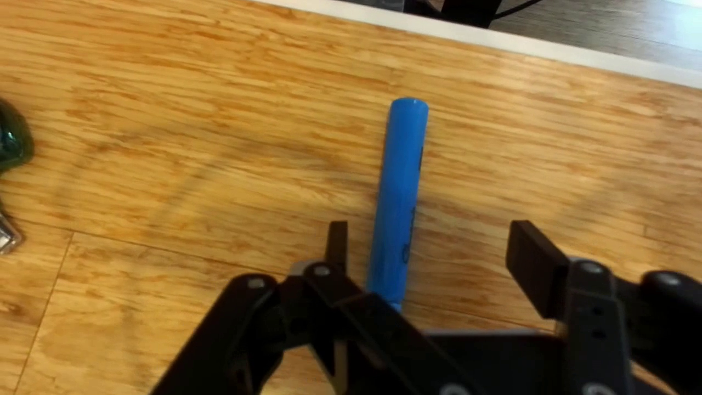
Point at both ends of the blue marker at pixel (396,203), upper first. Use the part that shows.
(410,97) and (381,308)
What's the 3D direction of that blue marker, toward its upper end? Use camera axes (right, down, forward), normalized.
[0.15, -0.98, 0.15]
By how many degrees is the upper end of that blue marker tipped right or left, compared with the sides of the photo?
8° right
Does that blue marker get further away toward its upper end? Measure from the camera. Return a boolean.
true
